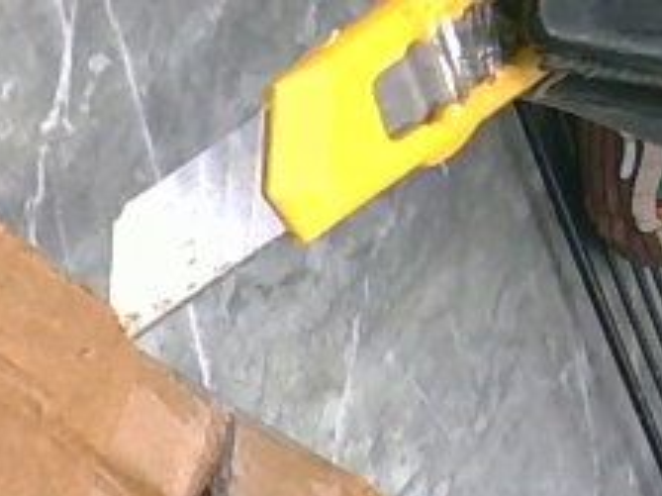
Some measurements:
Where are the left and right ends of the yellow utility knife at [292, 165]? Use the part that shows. [103, 283] and [520, 22]
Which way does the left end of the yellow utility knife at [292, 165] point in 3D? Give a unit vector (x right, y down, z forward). [-0.82, 0.46, -0.33]
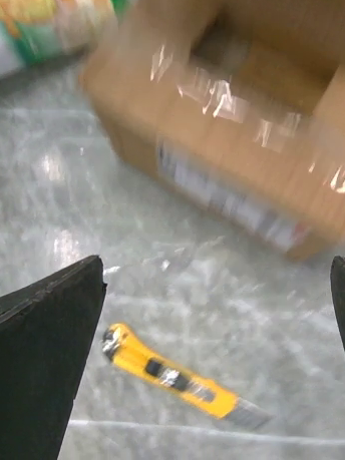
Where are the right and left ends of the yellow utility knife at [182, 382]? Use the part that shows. [266, 426] and [101, 339]
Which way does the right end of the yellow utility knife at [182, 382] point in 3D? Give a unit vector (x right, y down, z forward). [0.88, 0.47, -0.13]
